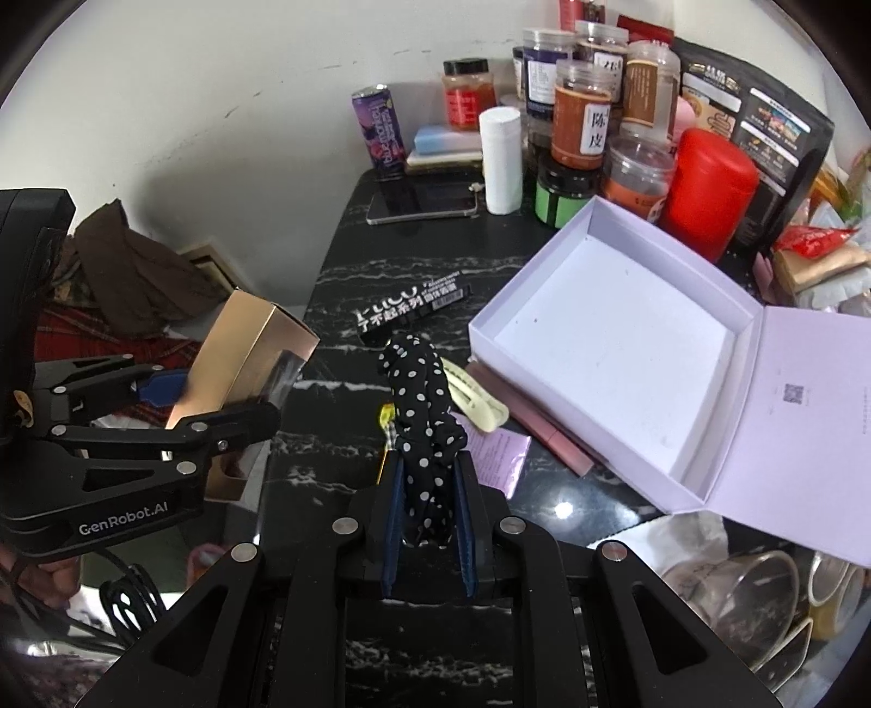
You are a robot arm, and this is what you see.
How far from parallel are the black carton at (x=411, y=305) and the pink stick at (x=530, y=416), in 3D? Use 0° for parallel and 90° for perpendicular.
73 deg.
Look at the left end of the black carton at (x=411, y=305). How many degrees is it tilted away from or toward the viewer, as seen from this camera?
Toward by 5 deg.
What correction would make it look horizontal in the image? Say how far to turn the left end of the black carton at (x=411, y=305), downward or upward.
Turn it up by 24 deg.
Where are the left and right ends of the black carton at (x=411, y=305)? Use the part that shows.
(x=356, y=330) and (x=467, y=280)
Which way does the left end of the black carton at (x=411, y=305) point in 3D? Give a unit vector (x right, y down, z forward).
x=-0.90, y=0.42, z=-0.08
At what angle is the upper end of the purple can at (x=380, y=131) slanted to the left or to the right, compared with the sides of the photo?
Left by 15 deg.
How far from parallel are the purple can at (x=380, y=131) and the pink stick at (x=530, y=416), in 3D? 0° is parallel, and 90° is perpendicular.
90 deg.
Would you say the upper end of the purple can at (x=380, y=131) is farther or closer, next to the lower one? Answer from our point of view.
Closer.
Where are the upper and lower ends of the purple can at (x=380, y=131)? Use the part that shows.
(x=368, y=86) and (x=392, y=176)
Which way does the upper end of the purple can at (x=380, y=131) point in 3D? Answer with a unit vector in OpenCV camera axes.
x=-0.13, y=-0.51, z=-0.85
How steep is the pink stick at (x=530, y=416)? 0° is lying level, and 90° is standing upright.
1 deg.
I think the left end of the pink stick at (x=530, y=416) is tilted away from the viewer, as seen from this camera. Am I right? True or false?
True.
